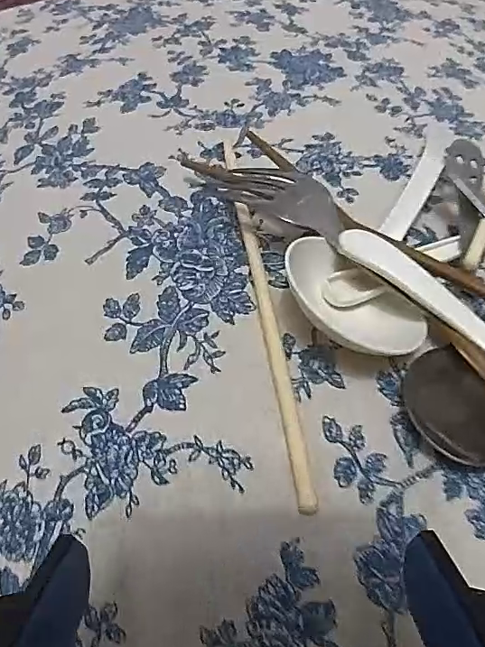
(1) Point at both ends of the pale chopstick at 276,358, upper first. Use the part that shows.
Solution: 241,202 and 309,514
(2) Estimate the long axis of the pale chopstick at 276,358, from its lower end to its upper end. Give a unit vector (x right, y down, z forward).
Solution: [-0.14, -0.76, 0.63]
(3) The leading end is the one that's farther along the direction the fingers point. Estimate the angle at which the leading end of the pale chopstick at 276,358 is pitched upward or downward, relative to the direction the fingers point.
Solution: up by 43 degrees
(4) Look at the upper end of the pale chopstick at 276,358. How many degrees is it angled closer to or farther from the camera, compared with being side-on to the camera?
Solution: farther by 39 degrees
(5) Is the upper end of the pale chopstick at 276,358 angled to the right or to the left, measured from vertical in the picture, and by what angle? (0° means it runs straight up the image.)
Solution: left by 12 degrees
